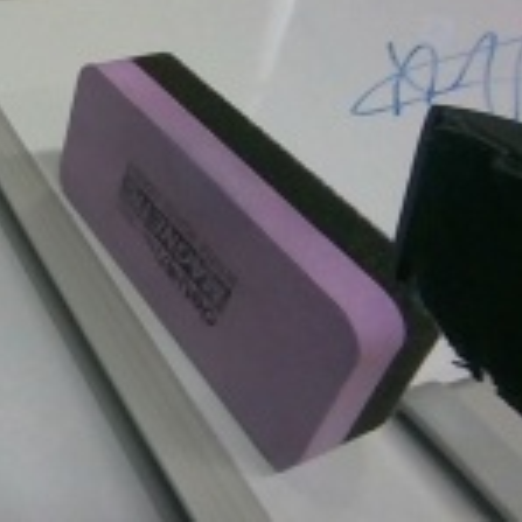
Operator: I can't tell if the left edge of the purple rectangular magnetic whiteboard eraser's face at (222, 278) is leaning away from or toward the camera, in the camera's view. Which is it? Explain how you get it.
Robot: Normal (right, down, forward): x=-0.72, y=0.23, z=-0.65
Result: Away from the camera
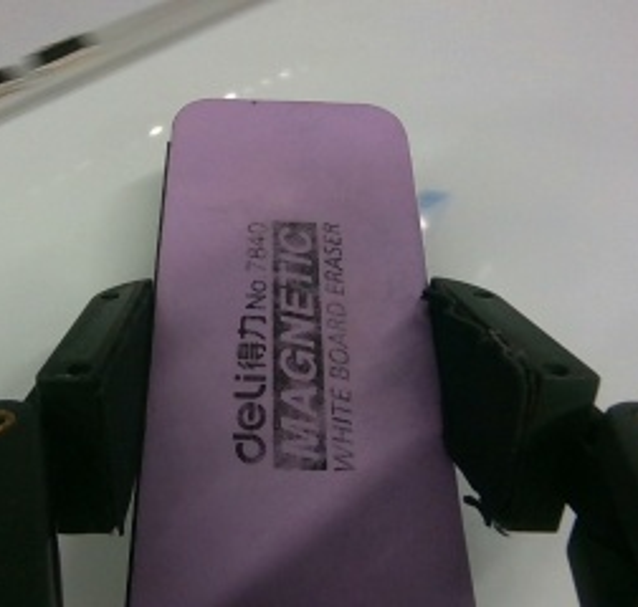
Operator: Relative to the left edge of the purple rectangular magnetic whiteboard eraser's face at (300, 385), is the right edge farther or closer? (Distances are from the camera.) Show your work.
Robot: Normal (right, down, forward): x=0.17, y=-0.42, z=-0.89
Result: Farther
